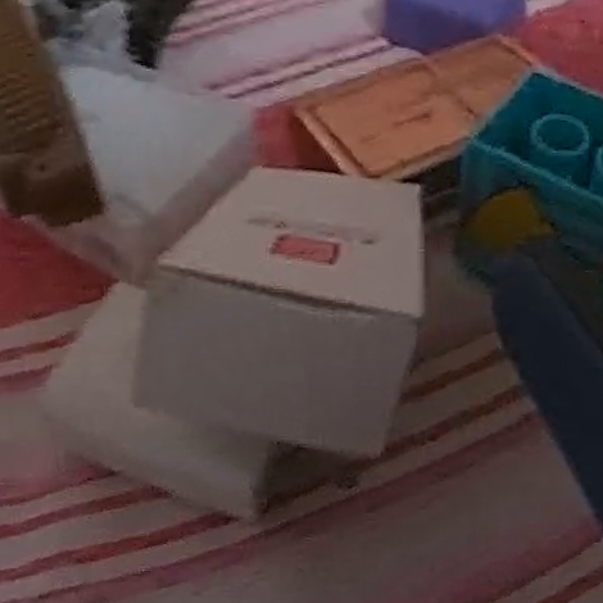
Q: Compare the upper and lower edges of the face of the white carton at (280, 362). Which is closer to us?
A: Upper.
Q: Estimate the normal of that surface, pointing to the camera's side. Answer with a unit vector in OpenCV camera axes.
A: x=-0.10, y=0.41, z=-0.91
